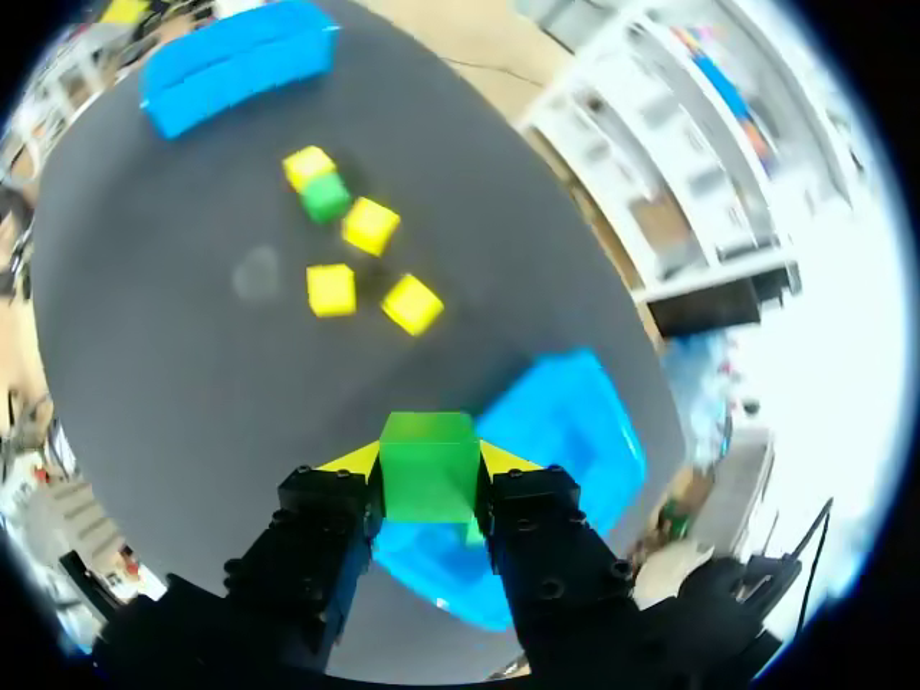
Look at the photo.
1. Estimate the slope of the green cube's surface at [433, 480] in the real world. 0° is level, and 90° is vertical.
19°
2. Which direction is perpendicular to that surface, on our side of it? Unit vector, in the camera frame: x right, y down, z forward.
x=0.05, y=-0.01, z=-1.00
